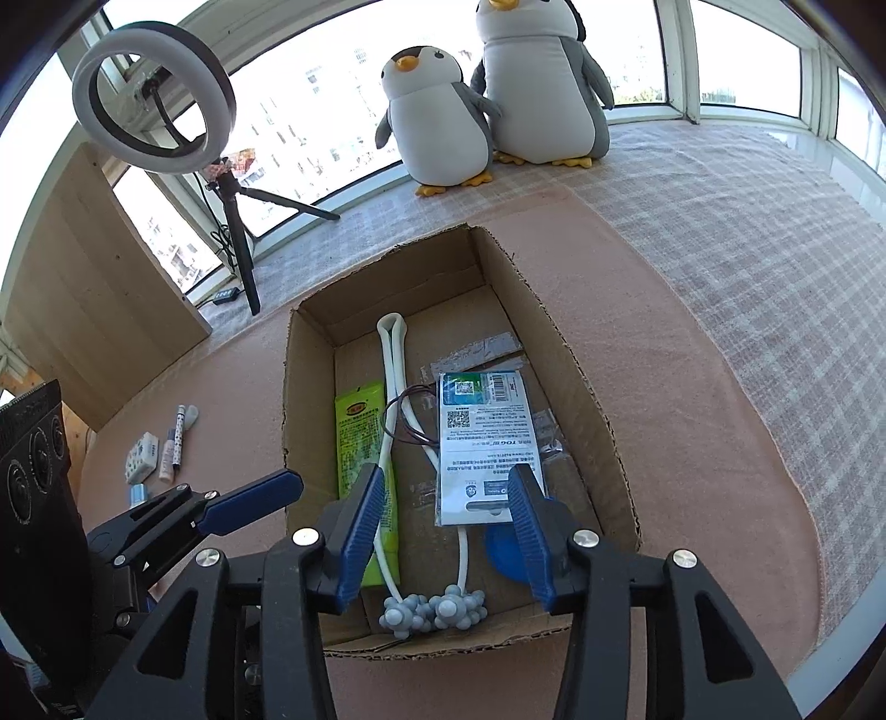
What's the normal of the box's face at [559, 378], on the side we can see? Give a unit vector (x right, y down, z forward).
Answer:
x=-0.96, y=0.28, z=-0.03
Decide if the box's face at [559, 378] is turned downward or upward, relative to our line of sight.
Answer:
Down.
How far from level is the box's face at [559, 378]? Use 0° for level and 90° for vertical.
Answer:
80°.
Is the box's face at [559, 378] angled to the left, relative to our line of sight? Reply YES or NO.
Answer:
YES
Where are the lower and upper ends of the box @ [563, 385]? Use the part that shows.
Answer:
[632, 552] and [475, 227]
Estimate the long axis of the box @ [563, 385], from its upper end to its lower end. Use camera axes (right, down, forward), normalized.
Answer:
x=0.24, y=0.78, z=-0.58
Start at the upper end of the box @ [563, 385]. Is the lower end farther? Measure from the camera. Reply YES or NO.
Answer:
NO
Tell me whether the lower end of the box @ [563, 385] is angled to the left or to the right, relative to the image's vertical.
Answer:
Right.
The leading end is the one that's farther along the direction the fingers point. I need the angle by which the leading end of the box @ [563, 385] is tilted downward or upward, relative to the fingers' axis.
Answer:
42° up.
